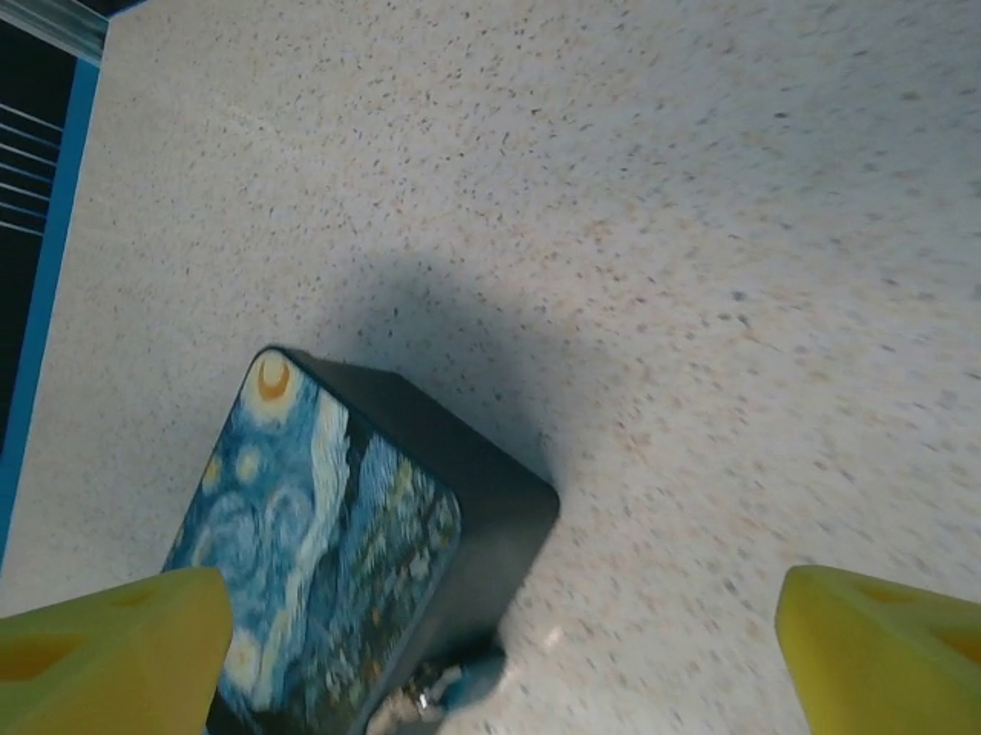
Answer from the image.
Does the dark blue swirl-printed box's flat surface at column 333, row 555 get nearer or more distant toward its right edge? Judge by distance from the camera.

Nearer.

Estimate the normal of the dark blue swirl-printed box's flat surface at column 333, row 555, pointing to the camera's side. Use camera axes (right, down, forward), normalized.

x=-0.53, y=-0.14, z=-0.83

